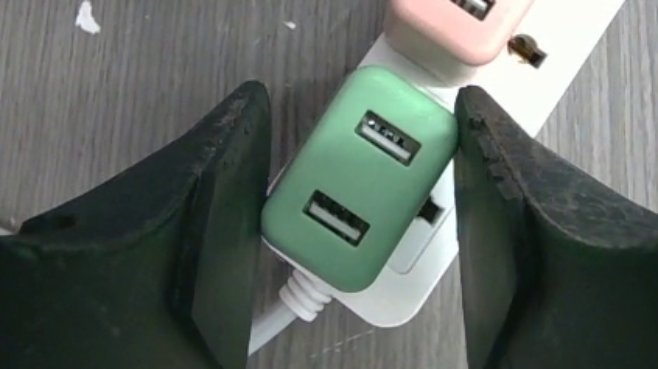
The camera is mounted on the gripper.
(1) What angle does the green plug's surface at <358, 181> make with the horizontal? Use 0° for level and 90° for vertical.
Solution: 3 degrees
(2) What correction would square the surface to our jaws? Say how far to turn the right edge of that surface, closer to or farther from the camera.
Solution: 0 degrees
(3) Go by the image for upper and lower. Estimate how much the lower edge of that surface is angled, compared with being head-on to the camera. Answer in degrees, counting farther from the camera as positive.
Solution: 5
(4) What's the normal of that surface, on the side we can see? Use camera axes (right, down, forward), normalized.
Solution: x=-0.06, y=0.09, z=-0.99
